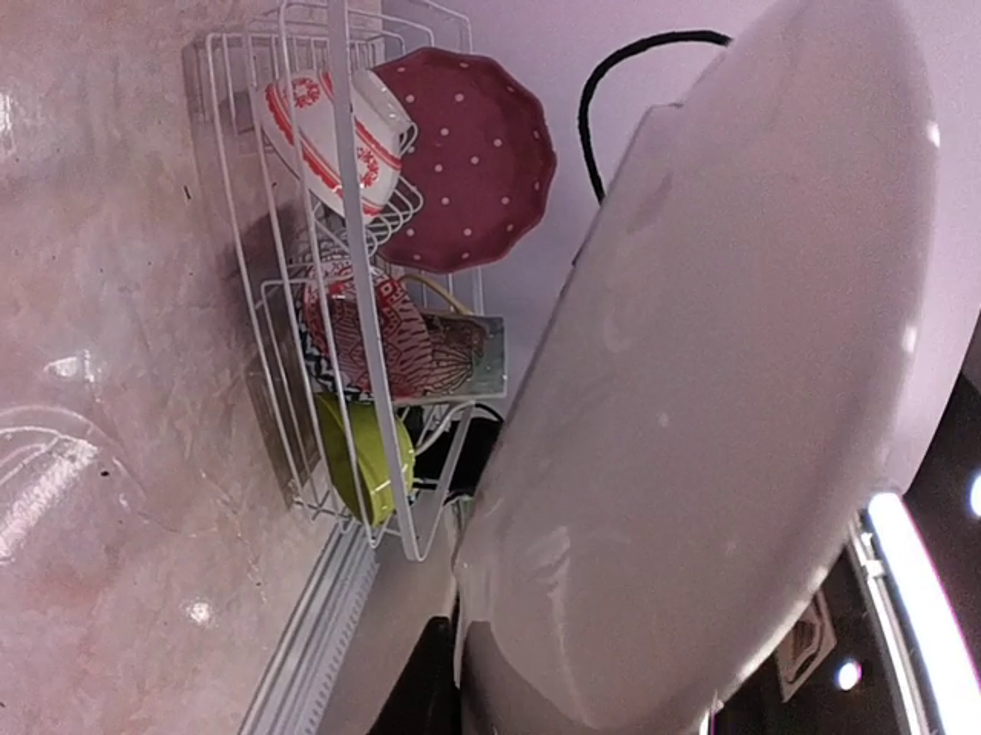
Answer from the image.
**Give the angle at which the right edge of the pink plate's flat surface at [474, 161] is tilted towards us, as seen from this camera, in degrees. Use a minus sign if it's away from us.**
4

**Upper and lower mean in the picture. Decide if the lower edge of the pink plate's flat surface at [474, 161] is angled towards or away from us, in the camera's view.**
away from us

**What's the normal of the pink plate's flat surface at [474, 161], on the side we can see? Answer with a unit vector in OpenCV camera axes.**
[-0.04, 0.50, -0.87]

